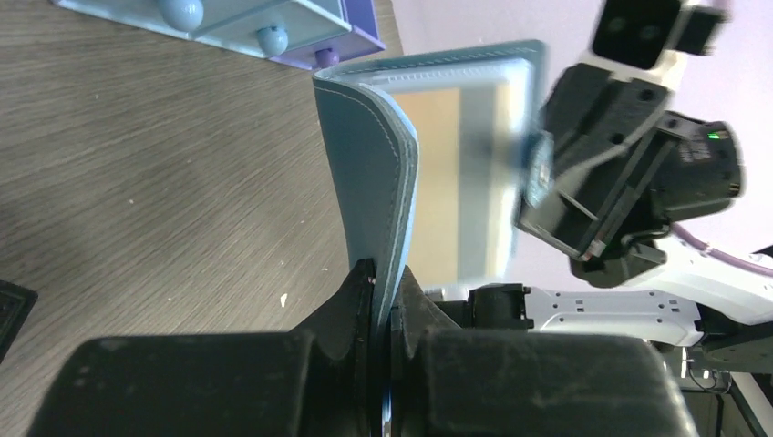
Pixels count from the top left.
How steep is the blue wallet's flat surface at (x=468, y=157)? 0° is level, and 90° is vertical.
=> 69°
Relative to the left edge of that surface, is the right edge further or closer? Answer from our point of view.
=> further
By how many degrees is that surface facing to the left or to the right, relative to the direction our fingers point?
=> right by 7°
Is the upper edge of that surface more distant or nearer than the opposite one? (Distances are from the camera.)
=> nearer
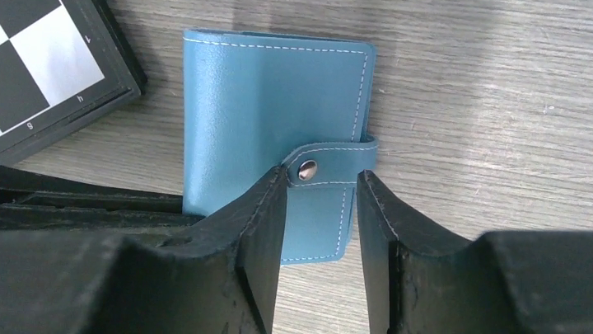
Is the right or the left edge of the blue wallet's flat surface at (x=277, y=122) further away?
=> right
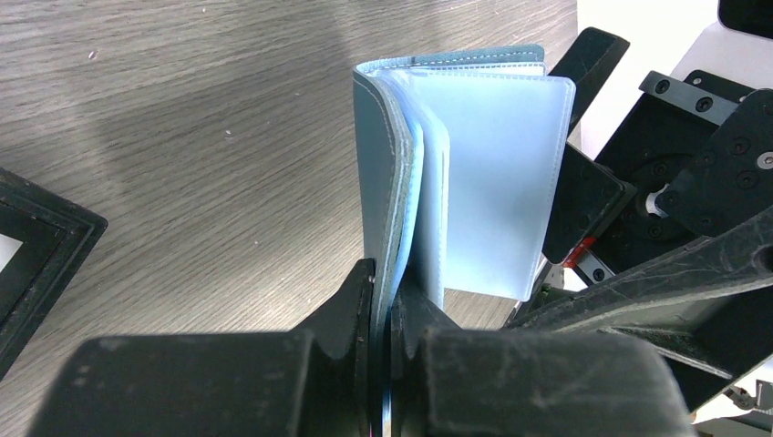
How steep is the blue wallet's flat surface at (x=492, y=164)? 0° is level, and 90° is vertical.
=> 63°
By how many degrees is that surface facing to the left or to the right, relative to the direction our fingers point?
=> left by 12°
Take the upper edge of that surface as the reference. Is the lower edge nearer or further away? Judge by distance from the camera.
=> further away
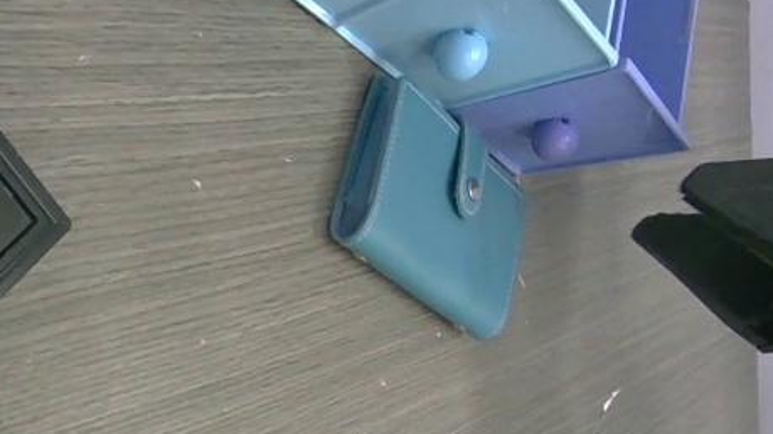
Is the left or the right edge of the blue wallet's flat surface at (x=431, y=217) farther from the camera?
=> right
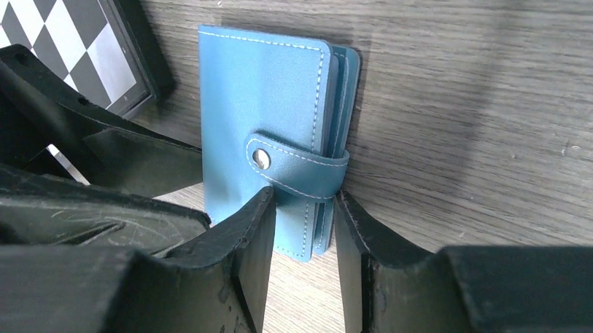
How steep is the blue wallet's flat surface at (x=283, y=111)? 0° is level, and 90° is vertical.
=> 1°
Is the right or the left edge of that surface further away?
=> left
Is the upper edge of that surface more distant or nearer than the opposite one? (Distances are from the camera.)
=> nearer
